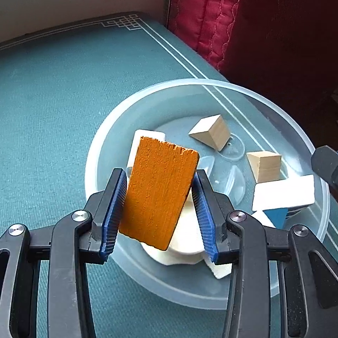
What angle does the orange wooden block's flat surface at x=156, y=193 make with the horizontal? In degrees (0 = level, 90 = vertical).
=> 44°.
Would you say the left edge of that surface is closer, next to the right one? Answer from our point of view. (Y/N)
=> N
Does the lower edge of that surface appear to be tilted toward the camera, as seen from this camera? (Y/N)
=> N
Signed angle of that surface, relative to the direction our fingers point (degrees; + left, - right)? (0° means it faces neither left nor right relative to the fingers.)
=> 13
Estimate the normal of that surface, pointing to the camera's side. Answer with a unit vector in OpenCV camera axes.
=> [-0.15, 0.20, -0.97]
